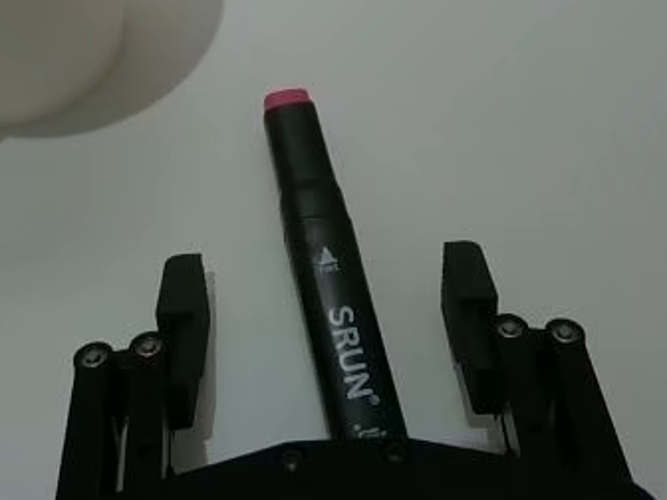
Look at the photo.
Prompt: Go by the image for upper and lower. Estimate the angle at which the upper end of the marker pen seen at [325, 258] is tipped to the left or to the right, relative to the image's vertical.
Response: left by 14 deg

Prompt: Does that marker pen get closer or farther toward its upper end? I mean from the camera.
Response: farther

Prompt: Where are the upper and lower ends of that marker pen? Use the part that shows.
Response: [285, 89] and [371, 446]

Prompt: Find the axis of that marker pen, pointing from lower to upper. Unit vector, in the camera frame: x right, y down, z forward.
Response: x=-0.23, y=-0.91, z=0.35

